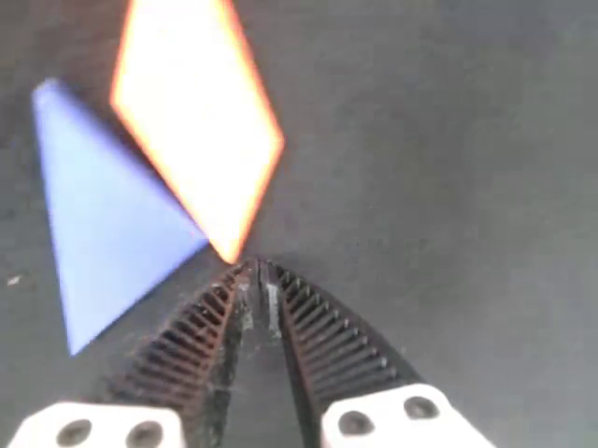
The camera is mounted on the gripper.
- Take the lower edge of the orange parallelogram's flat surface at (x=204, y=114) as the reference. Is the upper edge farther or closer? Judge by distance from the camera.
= closer
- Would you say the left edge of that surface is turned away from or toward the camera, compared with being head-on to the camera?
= toward
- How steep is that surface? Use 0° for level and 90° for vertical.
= 1 degree
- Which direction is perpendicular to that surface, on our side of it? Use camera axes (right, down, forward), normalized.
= (0.34, 0.40, -0.85)
